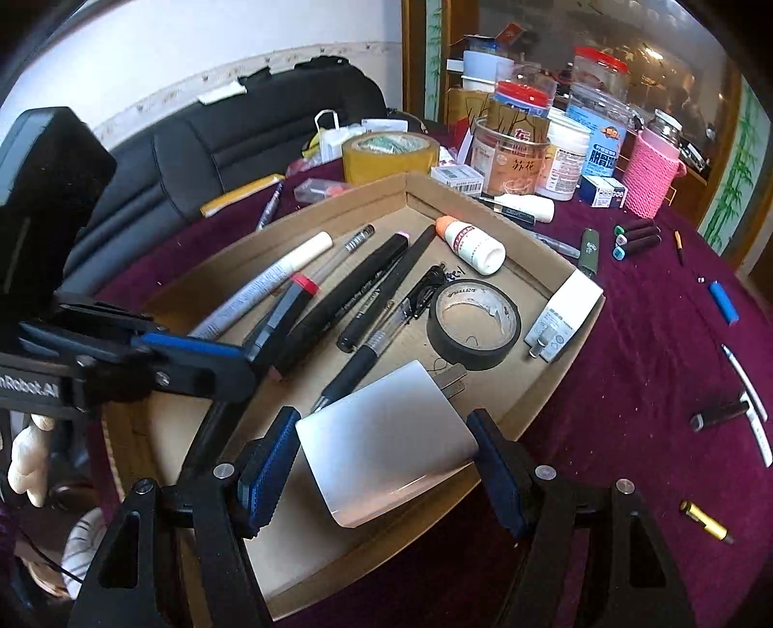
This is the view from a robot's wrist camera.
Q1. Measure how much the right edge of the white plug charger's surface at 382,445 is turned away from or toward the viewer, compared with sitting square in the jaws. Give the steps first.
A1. Normal (right, down, forward): [-0.15, -0.65, -0.75]
Line between the fingertips: [1.00, 0.00, 0.02]
Result: toward by 10°

